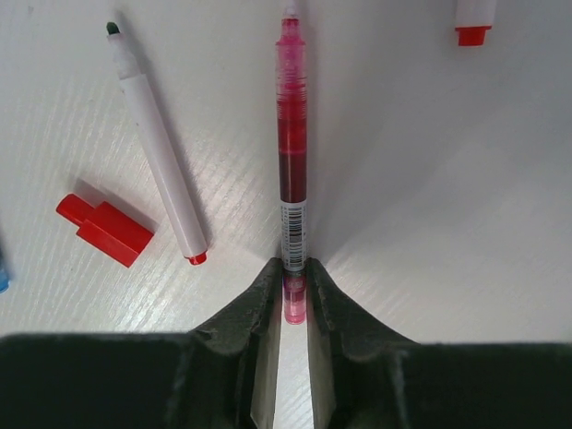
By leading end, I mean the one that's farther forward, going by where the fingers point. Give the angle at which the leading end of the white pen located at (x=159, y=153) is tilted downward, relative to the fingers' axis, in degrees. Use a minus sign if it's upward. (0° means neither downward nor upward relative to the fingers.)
-66
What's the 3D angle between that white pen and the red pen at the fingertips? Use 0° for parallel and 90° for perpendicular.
11°.
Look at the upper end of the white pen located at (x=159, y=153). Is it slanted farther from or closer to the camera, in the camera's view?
Closer.
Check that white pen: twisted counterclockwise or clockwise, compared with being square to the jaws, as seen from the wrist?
CCW.
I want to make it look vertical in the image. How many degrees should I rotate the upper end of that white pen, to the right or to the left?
Turn it 20° right.
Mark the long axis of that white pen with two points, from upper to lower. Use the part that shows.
(x=110, y=22) and (x=200, y=263)
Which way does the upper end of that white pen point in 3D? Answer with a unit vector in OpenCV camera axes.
(-0.20, -0.88, -0.42)
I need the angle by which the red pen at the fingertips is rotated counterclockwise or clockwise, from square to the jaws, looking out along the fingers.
1° CCW.
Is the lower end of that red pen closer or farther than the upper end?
Farther.
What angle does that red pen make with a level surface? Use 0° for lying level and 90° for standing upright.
1°.
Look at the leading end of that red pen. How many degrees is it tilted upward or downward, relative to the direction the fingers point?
67° up.
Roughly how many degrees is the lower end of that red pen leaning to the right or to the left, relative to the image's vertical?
1° right.
